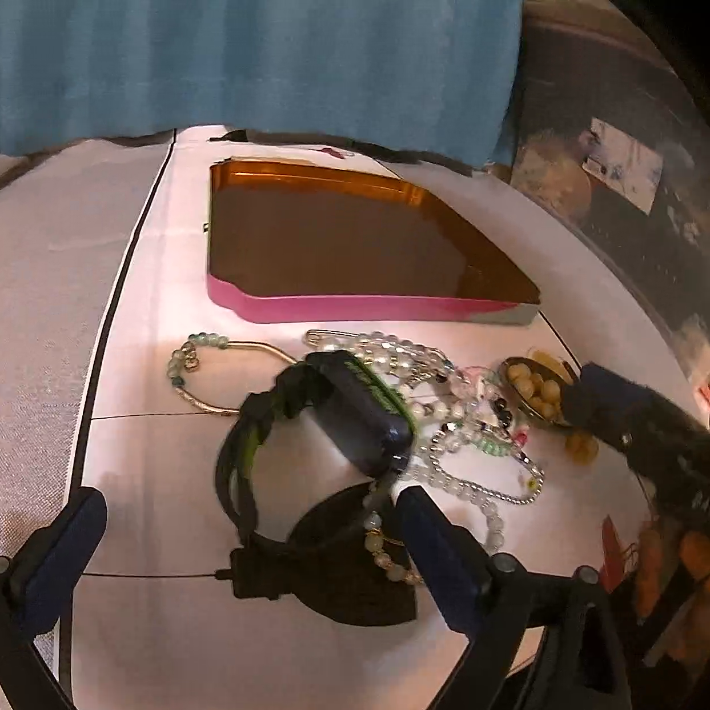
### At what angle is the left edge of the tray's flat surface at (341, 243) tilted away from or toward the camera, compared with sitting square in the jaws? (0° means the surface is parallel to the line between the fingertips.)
1° toward the camera

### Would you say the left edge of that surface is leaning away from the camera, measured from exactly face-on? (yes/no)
no

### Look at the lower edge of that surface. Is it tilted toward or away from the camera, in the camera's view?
toward the camera

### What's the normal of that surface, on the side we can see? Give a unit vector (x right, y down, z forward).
x=0.25, y=-0.70, z=-0.67

